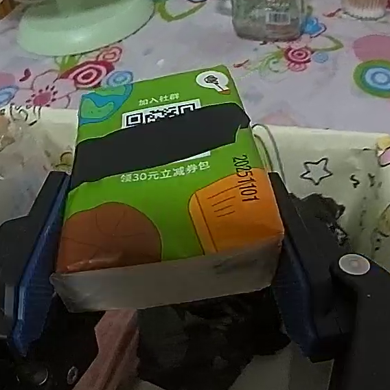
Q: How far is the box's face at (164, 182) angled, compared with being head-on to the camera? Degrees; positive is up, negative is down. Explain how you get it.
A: Normal (right, down, forward): x=-0.13, y=-0.63, z=-0.77
Result: 41
